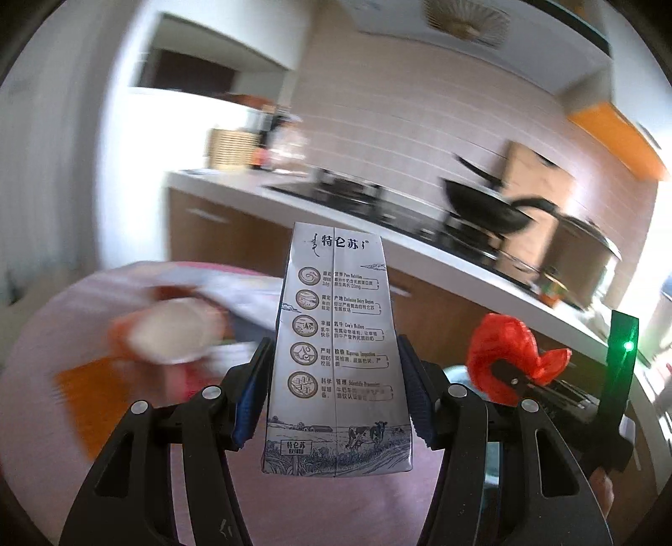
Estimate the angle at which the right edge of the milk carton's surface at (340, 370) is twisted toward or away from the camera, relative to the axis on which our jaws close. 8° away
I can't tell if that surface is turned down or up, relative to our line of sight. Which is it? up
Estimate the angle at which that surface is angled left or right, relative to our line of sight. 10° right
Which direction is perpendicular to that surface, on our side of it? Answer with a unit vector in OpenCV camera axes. (0.15, -0.62, -0.77)
